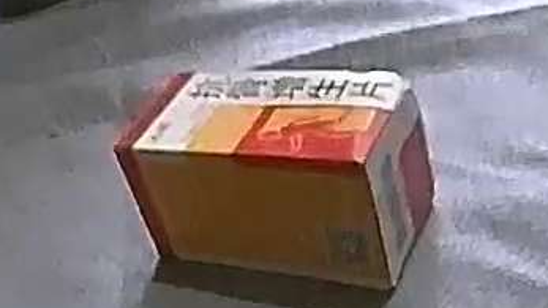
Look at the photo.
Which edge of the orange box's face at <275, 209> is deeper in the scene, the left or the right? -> The left edge.
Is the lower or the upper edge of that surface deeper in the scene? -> The lower edge.
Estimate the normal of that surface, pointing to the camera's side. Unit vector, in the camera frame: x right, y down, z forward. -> x=-0.39, y=0.58, z=-0.72
